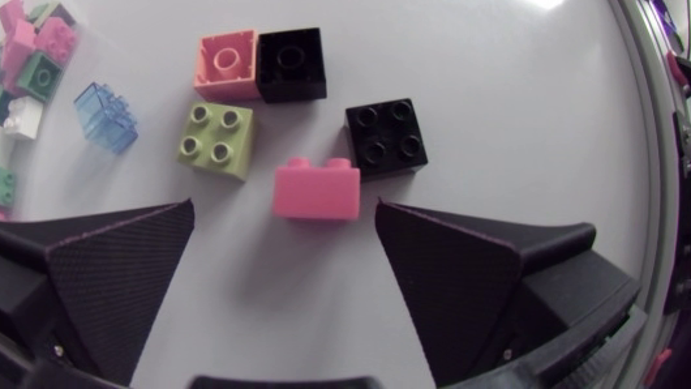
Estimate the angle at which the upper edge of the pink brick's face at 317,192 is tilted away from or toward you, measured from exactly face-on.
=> 6° away
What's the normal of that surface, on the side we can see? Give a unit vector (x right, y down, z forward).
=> x=0.04, y=-0.09, z=-0.99
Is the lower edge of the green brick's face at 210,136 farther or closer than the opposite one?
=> closer
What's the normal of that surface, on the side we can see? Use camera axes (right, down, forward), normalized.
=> x=0.06, y=-0.12, z=-0.99
